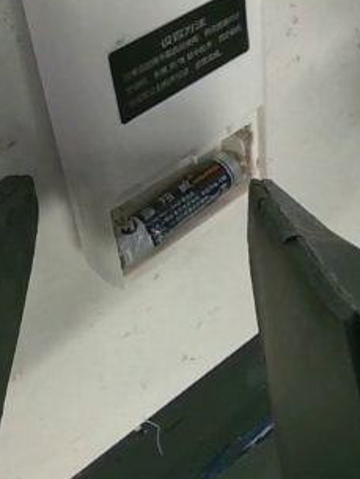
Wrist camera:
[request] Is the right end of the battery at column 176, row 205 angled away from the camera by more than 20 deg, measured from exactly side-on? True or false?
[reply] true
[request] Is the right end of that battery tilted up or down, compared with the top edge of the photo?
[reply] up
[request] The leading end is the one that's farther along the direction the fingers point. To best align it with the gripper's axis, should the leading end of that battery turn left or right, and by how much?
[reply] turn it 44 deg left
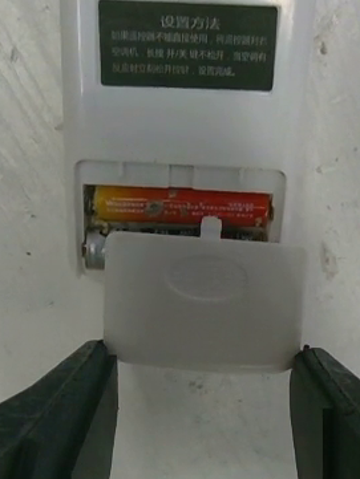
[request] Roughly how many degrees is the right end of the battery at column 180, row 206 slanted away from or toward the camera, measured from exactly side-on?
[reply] 3 deg toward
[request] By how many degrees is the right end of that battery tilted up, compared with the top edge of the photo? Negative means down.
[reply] -2
